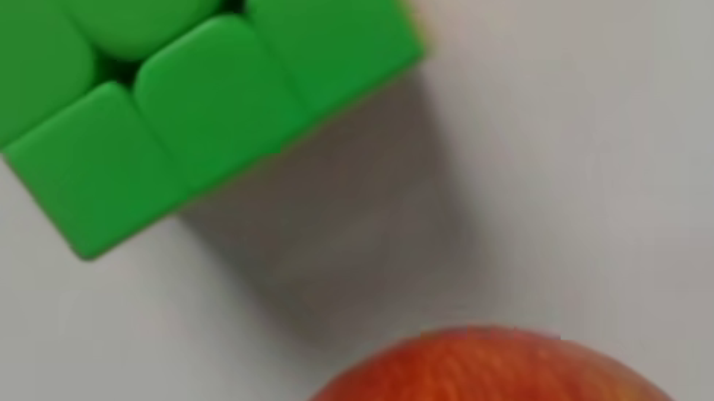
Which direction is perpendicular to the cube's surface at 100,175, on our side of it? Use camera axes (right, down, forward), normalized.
x=-0.01, y=0.26, z=-0.97
